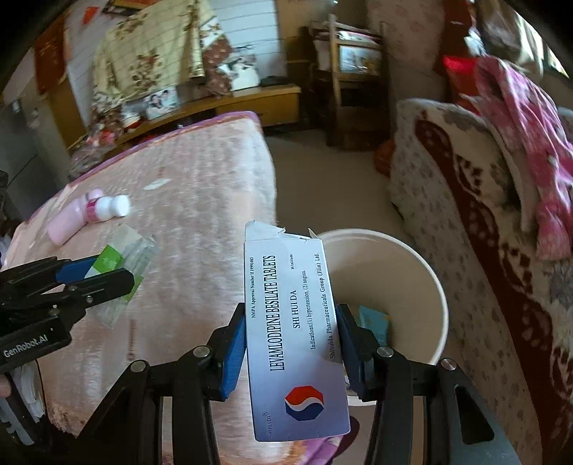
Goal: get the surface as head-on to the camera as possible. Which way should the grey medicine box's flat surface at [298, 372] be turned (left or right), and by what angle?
Turn it left by 5°.
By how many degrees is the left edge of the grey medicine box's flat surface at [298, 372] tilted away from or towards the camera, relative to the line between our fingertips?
Towards by 3°.
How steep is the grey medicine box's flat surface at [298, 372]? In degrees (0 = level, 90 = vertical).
9°.
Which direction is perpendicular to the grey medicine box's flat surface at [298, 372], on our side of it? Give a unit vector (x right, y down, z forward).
(0.04, -0.64, -0.77)
